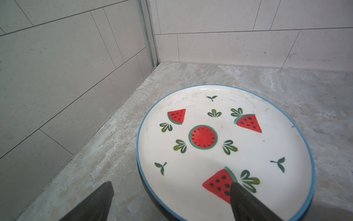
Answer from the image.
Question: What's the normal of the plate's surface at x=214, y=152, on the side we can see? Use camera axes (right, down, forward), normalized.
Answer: [-0.08, -0.74, -0.67]

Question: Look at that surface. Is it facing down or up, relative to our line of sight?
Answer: up

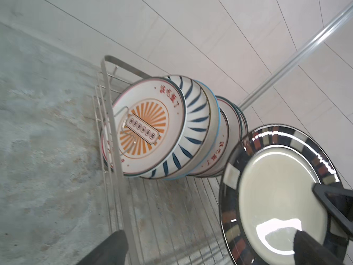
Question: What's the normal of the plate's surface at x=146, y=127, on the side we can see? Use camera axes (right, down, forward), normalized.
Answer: [-0.47, -0.37, -0.80]

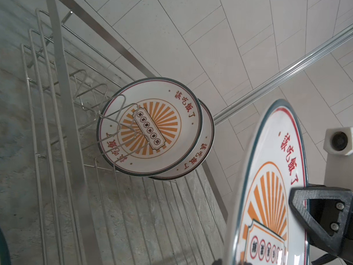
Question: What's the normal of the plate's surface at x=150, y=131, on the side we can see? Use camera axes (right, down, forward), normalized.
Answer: [-0.21, -0.47, -0.86]

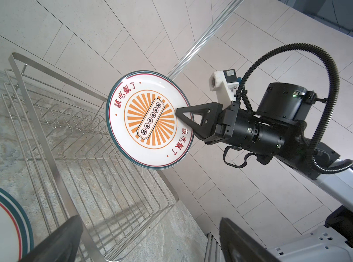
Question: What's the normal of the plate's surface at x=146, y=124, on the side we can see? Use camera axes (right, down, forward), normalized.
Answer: [0.54, -0.26, -0.80]

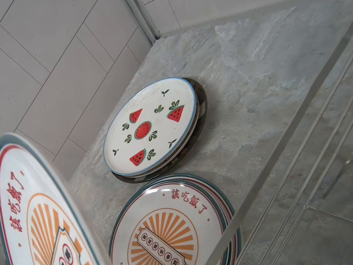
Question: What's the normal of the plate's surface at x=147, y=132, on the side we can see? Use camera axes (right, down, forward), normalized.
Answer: [-0.45, -0.60, -0.66]

